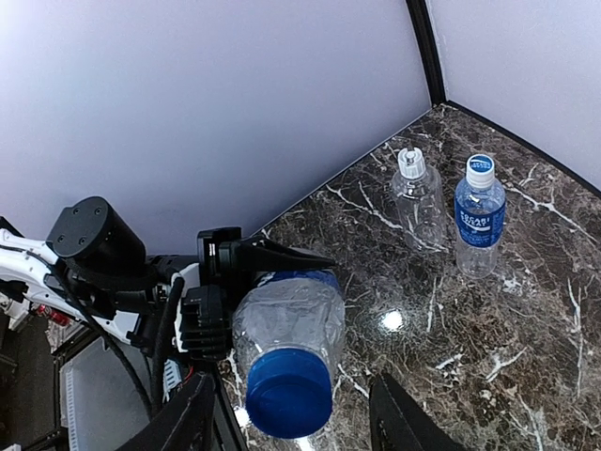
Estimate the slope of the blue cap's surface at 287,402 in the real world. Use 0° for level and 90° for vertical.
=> 39°
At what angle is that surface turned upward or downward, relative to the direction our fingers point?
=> 31° up
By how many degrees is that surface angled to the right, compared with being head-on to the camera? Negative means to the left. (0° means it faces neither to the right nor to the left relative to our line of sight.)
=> -3
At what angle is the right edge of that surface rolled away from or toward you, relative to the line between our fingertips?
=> 2° toward
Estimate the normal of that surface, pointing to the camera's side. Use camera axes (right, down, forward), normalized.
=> (-0.02, -0.09, -1.00)
